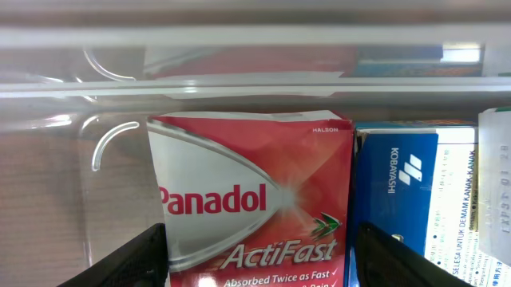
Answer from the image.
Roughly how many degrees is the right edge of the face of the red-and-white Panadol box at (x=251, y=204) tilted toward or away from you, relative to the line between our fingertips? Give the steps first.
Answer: Normal (right, down, forward): x=0.11, y=0.08, z=-0.99
Line between the fingertips: x=1.00, y=0.01, z=-0.01
Result: away by 6°
